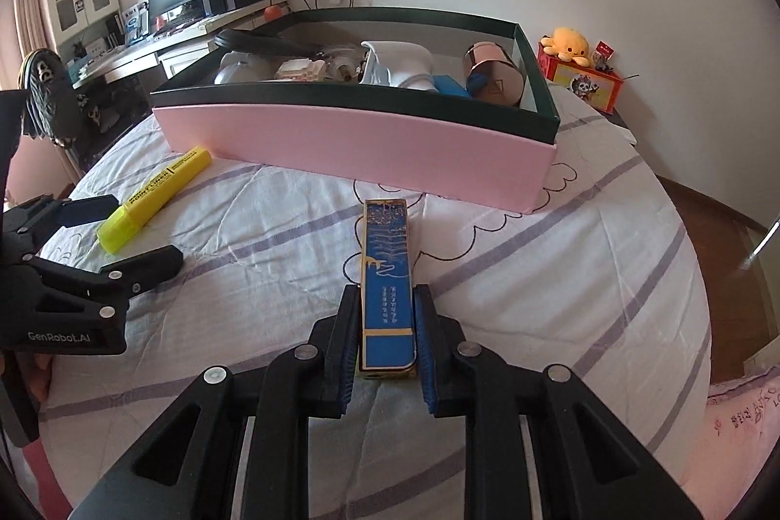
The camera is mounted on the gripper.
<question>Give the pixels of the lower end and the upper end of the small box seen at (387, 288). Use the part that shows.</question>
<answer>(391, 377) and (383, 199)</answer>
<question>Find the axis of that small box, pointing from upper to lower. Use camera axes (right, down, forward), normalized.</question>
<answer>[0.04, 0.78, -0.63]</answer>
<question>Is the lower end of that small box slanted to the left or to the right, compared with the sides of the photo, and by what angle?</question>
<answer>Right by 3°.</answer>
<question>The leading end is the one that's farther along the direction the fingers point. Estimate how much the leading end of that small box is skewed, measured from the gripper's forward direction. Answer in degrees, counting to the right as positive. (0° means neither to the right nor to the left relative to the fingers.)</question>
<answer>-2</answer>
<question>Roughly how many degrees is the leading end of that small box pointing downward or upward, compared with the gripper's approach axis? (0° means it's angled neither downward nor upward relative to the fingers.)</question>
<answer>Up by 29°.</answer>
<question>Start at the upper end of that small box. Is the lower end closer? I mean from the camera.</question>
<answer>Yes.</answer>
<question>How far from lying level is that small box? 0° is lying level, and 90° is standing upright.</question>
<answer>6°.</answer>
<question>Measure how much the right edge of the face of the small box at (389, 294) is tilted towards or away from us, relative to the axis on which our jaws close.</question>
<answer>Towards by 1°.</answer>
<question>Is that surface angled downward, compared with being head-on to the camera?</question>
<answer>No.</answer>
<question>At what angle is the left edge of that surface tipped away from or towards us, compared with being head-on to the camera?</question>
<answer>0°.</answer>
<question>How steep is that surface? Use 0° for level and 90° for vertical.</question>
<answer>6°.</answer>
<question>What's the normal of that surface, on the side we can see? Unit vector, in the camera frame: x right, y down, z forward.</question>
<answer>[0.00, -0.62, -0.78]</answer>
